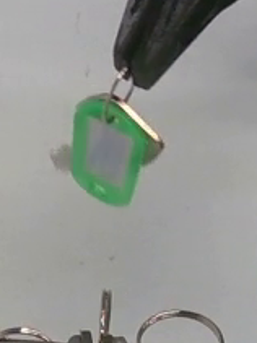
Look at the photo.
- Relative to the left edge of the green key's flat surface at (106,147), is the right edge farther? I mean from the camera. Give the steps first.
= Normal (right, down, forward): x=-0.45, y=0.53, z=-0.72
Result: no
